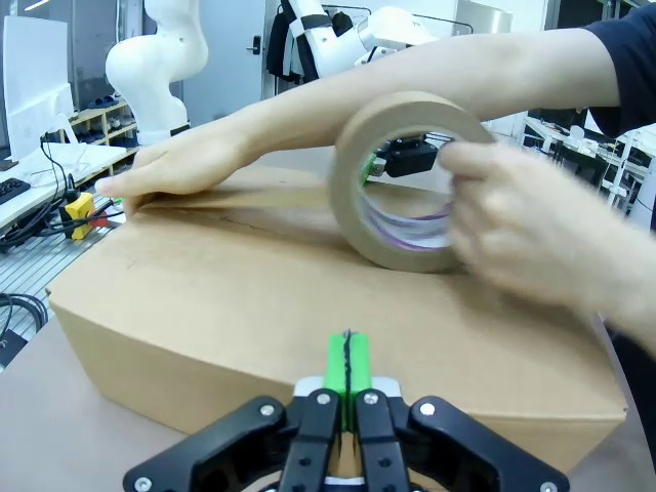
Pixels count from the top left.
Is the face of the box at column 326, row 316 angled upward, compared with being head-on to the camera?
Yes
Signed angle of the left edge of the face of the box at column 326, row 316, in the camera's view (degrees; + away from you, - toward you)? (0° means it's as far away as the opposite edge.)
-6
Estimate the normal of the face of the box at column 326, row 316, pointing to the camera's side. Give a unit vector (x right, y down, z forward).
(0.07, -0.83, -0.55)
